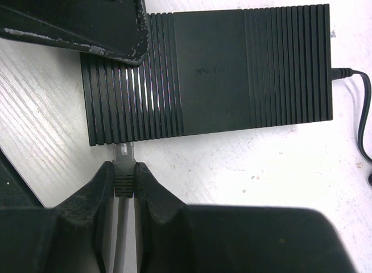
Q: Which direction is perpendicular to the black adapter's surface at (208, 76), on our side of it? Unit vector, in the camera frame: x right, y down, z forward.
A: x=0.28, y=0.07, z=-0.96
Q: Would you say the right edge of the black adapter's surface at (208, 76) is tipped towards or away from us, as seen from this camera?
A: away
